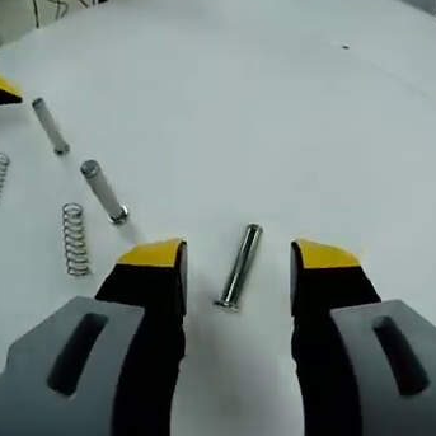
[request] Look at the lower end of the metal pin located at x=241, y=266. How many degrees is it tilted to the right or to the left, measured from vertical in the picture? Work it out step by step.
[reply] Ends: lower x=226, y=308; upper x=256, y=224
Result: 20 degrees left
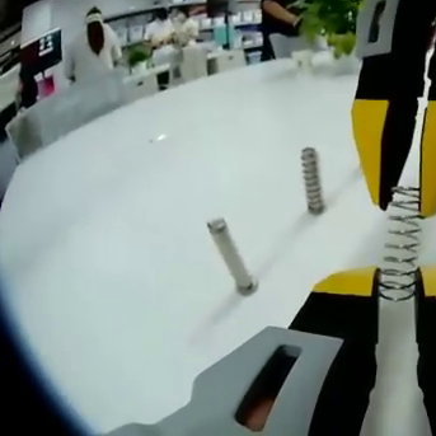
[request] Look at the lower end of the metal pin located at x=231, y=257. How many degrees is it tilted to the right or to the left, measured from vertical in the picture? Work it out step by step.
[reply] Ends: lower x=251, y=293; upper x=214, y=219
Result: 26 degrees right
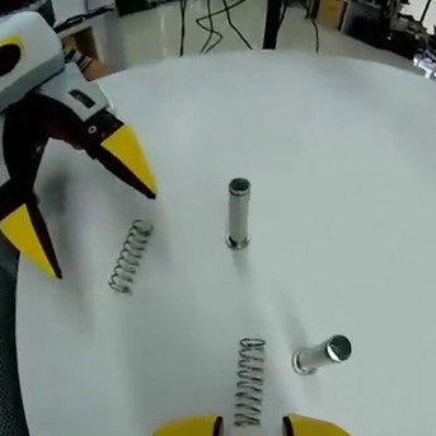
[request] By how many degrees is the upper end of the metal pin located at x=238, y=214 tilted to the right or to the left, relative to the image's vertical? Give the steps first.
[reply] Ends: upper x=239, y=178; lower x=237, y=249
Result: 2 degrees right
